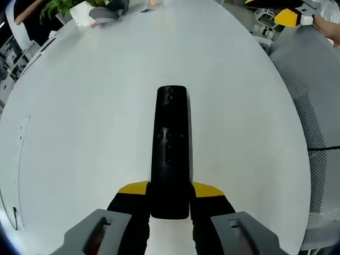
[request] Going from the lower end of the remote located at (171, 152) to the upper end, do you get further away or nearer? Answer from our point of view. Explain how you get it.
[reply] Ends: upper (172, 85); lower (170, 218)
Axis, lower to upper (right, down, forward): [0.02, -0.93, 0.37]
Result: Further away.
